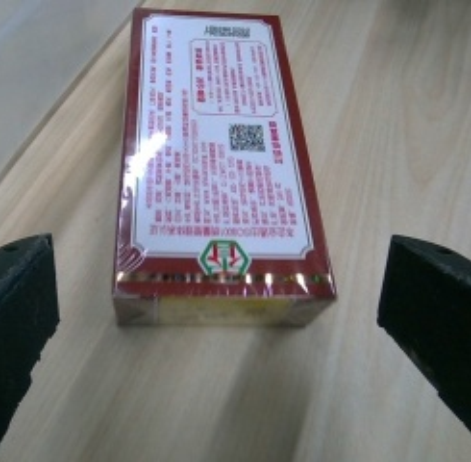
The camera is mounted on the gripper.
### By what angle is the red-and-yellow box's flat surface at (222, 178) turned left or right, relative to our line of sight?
10° right

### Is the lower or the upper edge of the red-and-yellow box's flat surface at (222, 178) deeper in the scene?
upper

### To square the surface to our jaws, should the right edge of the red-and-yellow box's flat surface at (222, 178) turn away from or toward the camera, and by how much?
turn it 4° toward the camera

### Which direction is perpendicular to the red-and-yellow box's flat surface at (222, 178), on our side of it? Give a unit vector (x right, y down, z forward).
x=0.17, y=-0.47, z=-0.86

